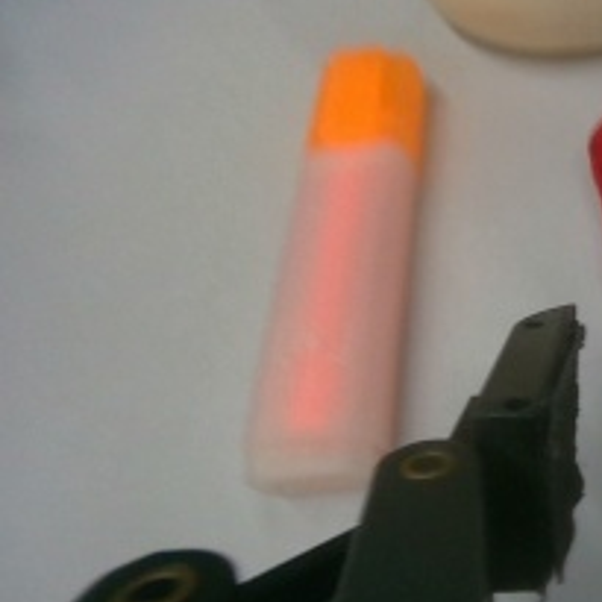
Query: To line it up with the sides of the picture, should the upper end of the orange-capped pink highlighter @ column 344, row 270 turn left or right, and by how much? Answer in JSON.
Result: {"turn": "left", "degrees": 9}
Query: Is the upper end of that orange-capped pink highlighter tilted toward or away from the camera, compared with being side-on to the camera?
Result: Away.
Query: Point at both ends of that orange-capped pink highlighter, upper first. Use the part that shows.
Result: column 380, row 48 and column 310, row 491
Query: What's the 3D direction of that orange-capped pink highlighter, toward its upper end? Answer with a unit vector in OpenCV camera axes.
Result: (0.15, -0.87, 0.48)
